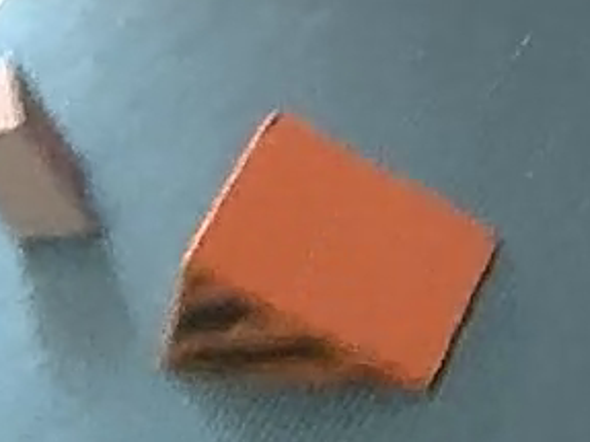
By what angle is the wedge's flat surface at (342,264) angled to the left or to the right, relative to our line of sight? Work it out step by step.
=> Normal (right, down, forward): (0.20, -0.47, -0.86)
Result: right by 15 deg
